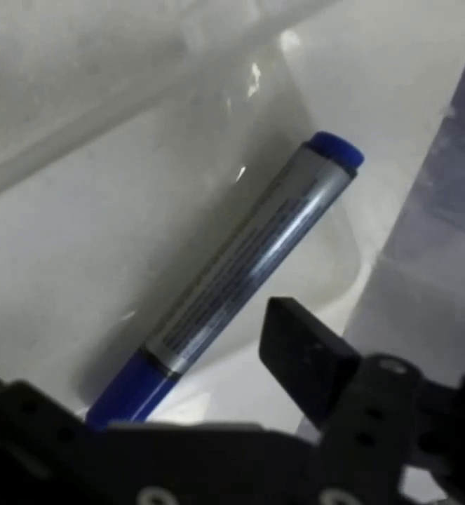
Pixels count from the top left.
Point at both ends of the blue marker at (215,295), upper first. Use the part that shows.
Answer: (347,141) and (97,433)
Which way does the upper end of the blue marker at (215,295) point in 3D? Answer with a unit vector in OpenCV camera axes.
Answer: x=0.61, y=-0.78, z=-0.14
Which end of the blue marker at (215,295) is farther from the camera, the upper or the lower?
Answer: Lower.
